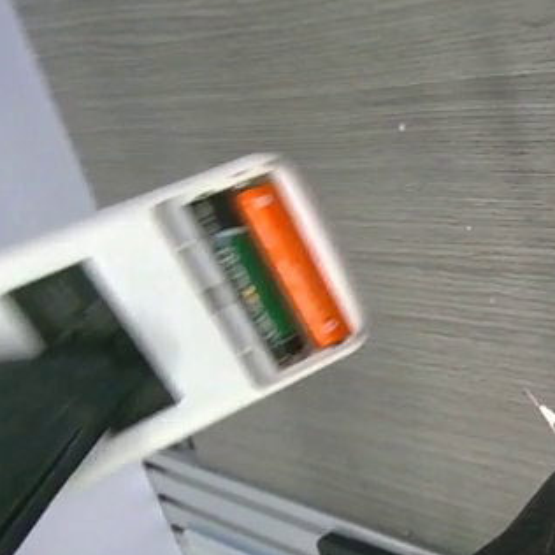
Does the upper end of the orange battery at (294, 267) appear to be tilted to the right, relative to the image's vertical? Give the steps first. Ends: upper (248, 186); lower (337, 343)
Result: no
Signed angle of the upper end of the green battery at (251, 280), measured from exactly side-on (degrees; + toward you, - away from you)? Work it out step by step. Ends: upper (206, 198); lower (294, 357)
Axis, lower to upper (right, down, forward): x=-0.43, y=-0.90, z=-0.05
Result: 3
